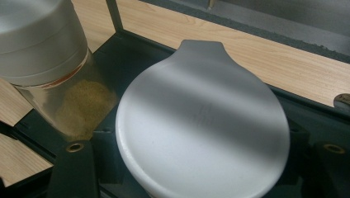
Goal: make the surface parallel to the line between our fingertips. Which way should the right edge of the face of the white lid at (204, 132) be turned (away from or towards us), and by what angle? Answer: turn it away from us by 1°
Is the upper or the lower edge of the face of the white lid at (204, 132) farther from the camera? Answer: upper
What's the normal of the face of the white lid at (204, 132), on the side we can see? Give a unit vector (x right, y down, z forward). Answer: (0.00, -0.49, -0.87)
